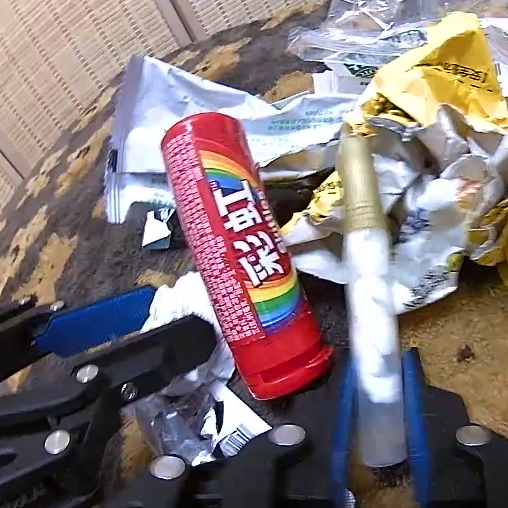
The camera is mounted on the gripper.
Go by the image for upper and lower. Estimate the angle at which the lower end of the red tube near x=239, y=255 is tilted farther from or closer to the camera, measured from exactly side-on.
closer by 6 degrees

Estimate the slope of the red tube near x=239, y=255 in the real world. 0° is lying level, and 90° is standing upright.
42 degrees

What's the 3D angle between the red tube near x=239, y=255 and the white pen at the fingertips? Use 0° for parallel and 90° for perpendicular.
21 degrees

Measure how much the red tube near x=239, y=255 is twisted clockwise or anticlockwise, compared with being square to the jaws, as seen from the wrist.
anticlockwise by 22 degrees

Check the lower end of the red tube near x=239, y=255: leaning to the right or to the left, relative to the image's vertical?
right

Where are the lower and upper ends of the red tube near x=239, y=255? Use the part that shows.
x=298, y=392 and x=192, y=114

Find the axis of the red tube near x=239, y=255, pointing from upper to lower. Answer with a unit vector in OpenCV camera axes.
[0.37, 0.93, -0.07]

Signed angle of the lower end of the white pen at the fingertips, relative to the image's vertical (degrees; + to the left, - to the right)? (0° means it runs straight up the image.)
-5

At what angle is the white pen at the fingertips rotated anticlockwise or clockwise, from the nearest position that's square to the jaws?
anticlockwise by 6 degrees

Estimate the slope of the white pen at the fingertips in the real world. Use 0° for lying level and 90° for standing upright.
27 degrees

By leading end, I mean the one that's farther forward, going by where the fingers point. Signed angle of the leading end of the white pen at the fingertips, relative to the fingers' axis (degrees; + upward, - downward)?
66

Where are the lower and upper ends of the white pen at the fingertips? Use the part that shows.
x=386, y=469 and x=356, y=128

